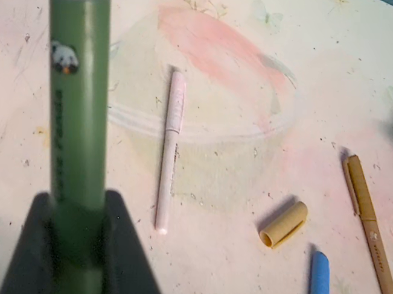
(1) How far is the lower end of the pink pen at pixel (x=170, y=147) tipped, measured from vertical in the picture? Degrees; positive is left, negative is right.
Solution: 8
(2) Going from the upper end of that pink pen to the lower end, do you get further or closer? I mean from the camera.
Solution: Closer
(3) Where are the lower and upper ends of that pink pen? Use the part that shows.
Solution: (x=158, y=232) and (x=180, y=70)
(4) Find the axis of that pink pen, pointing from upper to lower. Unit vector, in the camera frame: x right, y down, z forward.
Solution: [-0.15, 0.93, -0.33]
